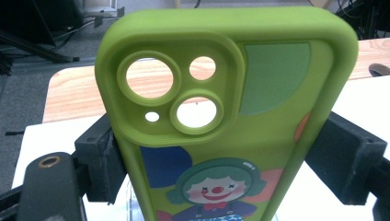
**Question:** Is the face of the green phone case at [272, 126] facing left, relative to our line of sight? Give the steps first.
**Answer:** Normal (right, down, forward): [0.09, 0.58, -0.81]
Result: No

